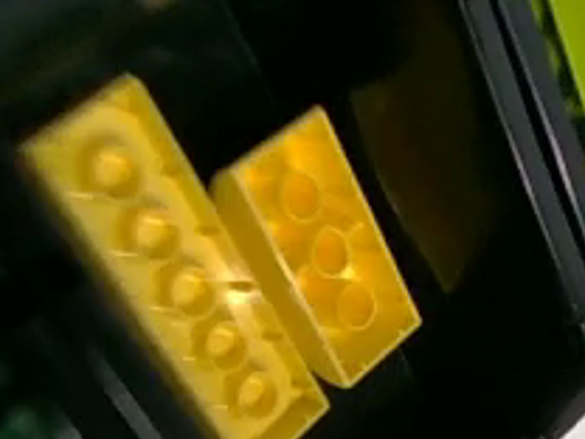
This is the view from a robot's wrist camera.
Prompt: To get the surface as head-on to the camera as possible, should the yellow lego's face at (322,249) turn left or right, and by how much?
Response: turn it 30 deg left

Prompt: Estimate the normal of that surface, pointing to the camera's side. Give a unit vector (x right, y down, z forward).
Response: (0.47, 0.04, -0.88)

